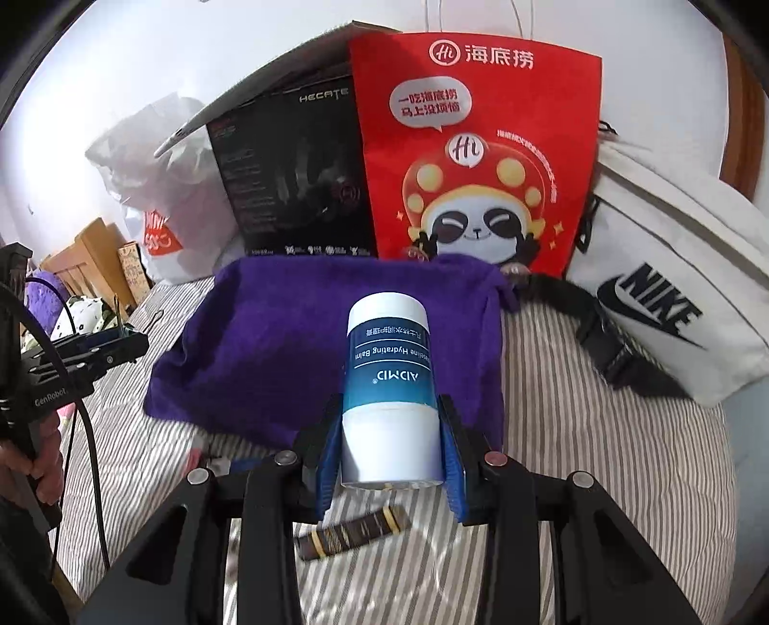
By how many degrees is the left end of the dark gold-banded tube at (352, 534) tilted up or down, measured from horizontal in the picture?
down by 18°
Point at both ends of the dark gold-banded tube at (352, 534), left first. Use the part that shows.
(296, 550) and (407, 514)
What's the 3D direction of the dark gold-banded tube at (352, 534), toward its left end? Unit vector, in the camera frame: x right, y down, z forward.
x=-0.92, y=0.34, z=-0.19
